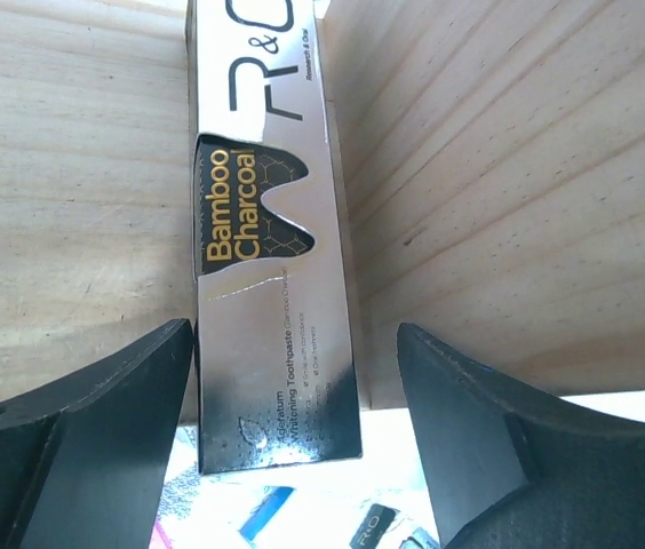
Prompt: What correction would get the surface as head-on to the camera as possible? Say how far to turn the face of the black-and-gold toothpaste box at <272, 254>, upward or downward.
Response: Turn it downward by 22°.

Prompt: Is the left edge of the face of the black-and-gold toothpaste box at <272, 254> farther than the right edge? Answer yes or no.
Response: No.

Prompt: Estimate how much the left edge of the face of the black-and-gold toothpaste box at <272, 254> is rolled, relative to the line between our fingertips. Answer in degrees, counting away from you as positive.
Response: -16

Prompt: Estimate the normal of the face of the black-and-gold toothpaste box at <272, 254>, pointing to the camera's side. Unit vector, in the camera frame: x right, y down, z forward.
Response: x=0.32, y=-0.33, z=-0.89

